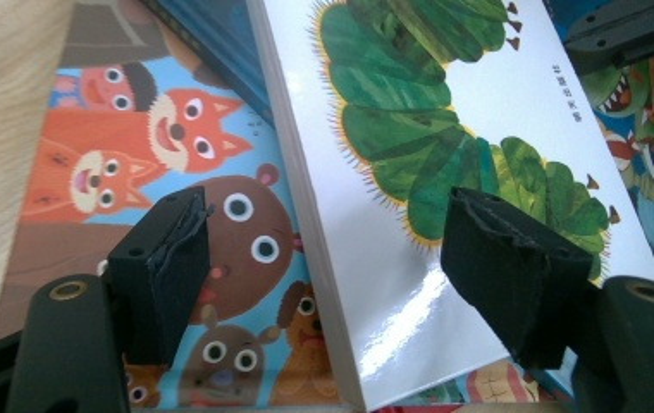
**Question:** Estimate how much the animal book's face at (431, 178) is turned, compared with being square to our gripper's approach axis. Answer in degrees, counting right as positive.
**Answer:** 19

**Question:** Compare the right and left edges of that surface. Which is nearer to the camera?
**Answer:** Left

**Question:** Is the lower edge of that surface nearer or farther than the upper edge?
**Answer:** Nearer

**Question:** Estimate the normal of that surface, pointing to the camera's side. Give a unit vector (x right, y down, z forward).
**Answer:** x=0.38, y=-0.25, z=-0.89

